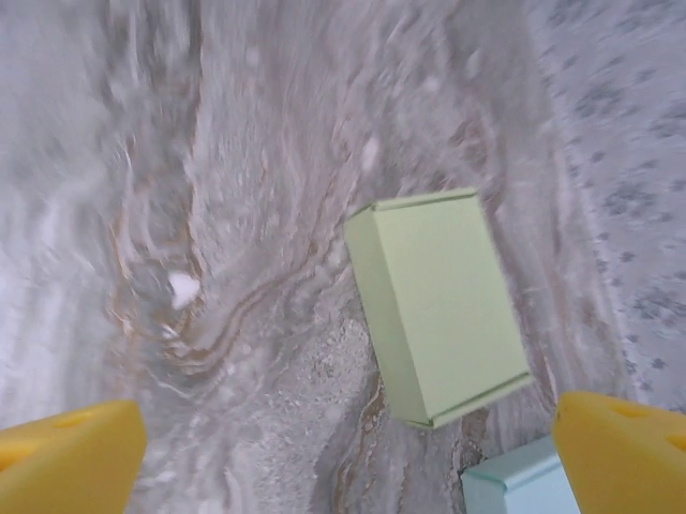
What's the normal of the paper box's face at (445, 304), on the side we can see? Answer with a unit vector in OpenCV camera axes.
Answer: (0.44, -0.20, -0.87)
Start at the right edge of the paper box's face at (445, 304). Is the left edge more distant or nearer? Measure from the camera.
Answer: nearer
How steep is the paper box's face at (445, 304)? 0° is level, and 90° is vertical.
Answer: 1 degree
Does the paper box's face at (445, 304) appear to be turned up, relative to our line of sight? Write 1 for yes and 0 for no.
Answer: 1
